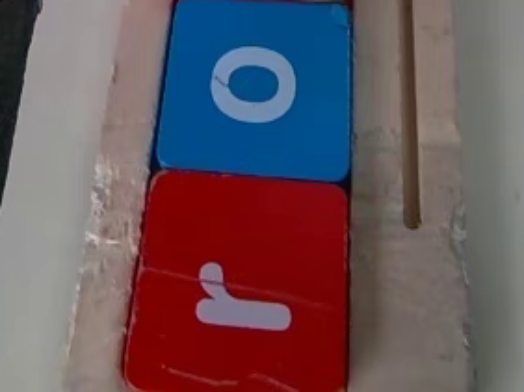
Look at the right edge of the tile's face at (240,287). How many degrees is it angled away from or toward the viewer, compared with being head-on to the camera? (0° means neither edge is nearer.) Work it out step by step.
Normal (right, down, forward): (0.05, -0.20, -0.98)
Result: 1 degree away
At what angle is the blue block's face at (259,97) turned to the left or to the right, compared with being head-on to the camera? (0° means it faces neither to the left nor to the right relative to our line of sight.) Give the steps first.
Normal (right, down, forward): (0.04, -0.21, -0.98)
Result: 2 degrees right
